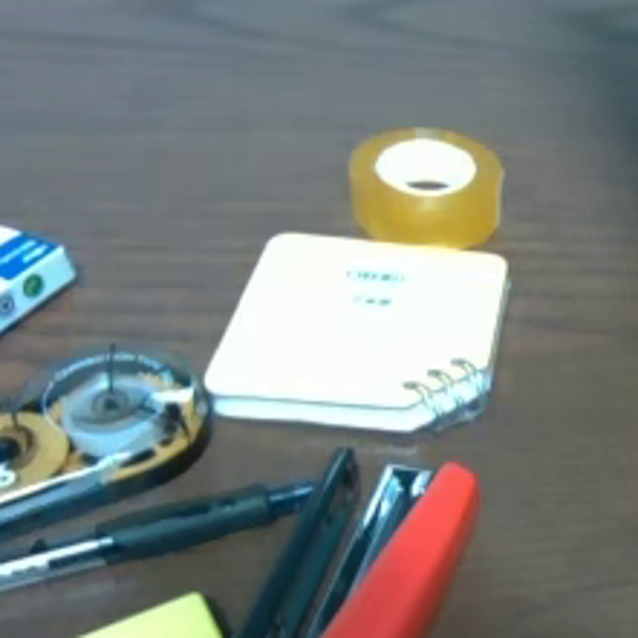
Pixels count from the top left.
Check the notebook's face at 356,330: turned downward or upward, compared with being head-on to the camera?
Up

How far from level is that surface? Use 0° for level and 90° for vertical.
1 degree

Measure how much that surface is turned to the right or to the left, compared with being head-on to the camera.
7 degrees left

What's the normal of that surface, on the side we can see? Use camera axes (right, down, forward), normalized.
[-0.11, -0.76, -0.65]

